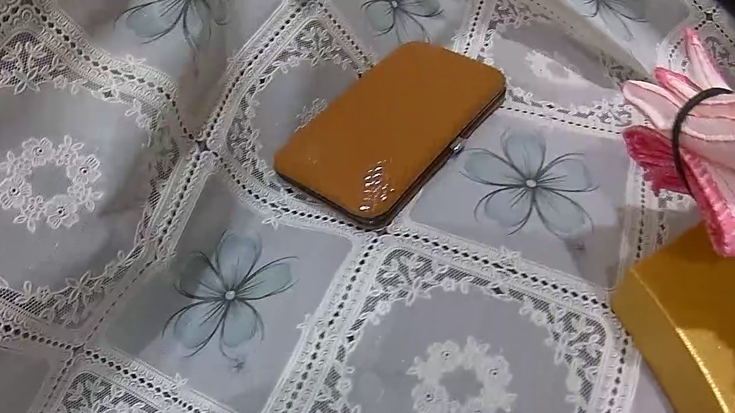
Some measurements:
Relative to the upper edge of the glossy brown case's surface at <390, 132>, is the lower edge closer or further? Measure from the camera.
Closer
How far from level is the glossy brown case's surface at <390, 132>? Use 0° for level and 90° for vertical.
9 degrees
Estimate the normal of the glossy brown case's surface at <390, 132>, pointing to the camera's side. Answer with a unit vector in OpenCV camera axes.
(-0.11, -0.55, -0.83)
